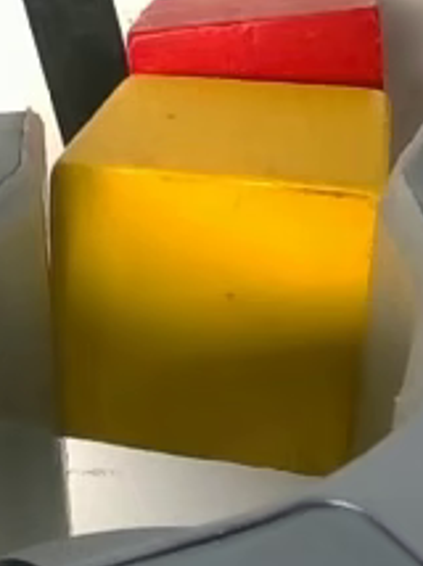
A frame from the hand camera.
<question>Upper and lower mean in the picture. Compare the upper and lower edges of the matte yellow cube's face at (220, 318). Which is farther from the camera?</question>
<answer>Lower</answer>
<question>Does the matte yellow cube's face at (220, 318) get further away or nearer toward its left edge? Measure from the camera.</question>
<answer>Further away</answer>
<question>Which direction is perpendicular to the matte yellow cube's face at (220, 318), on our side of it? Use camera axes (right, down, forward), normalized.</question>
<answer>x=-0.15, y=0.25, z=-0.96</answer>
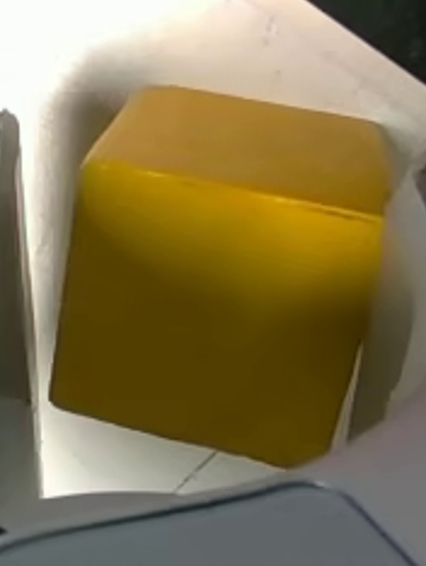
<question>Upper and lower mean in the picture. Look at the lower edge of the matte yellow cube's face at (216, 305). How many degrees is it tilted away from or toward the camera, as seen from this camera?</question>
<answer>24° away</answer>
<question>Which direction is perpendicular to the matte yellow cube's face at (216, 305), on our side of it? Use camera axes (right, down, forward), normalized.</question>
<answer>x=-0.13, y=0.38, z=-0.91</answer>
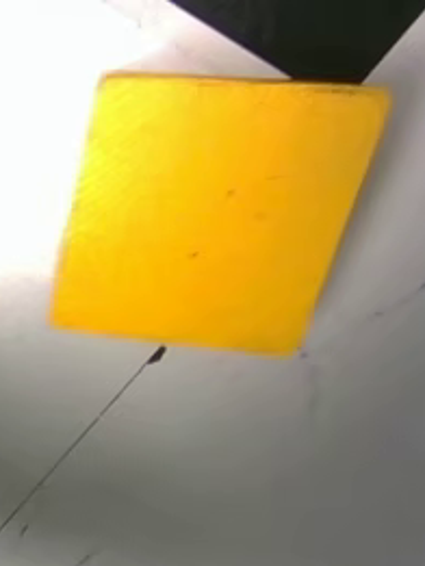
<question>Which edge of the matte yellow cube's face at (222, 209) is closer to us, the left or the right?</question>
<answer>Left</answer>
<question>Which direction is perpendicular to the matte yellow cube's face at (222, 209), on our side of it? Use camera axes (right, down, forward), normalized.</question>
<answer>x=0.15, y=0.21, z=-0.97</answer>
